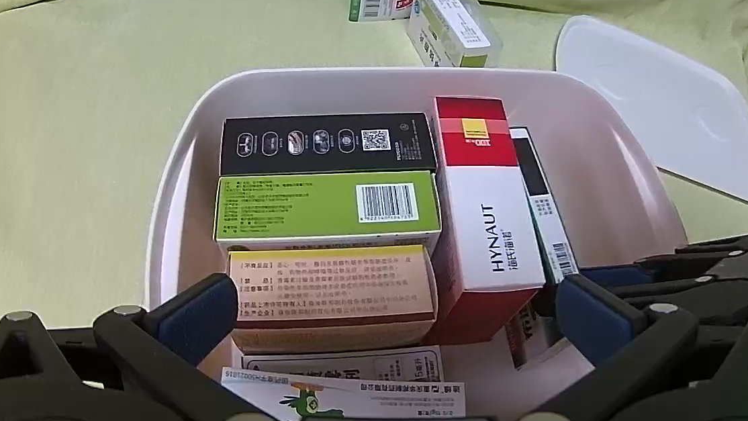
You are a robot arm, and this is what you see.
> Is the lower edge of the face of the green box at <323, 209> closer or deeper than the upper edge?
Closer.
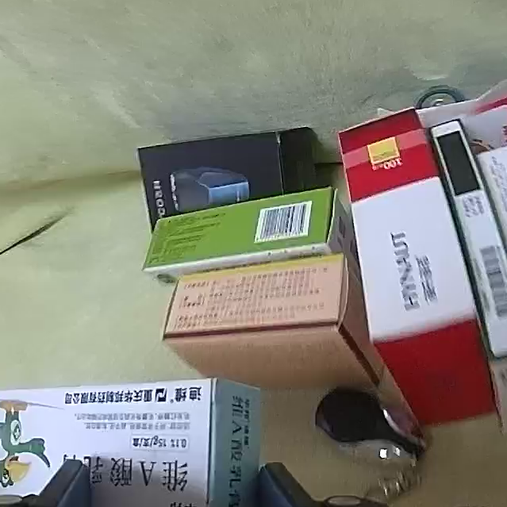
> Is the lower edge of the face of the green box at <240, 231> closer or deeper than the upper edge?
Closer.
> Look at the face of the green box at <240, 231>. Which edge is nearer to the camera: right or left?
Right.
